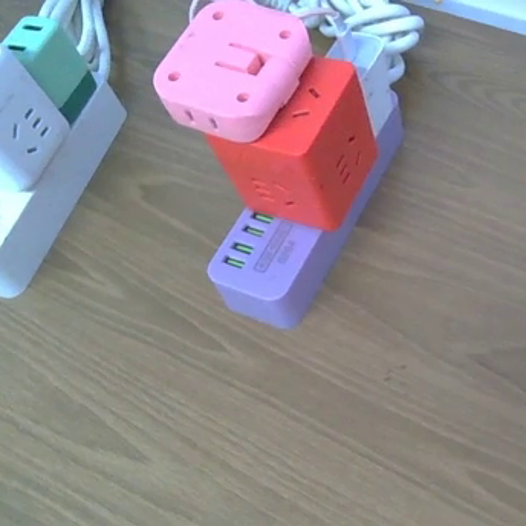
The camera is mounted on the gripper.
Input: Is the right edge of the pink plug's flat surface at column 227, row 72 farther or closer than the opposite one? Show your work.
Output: Normal (right, down, forward): (-0.23, -0.49, -0.84)
Result: Closer
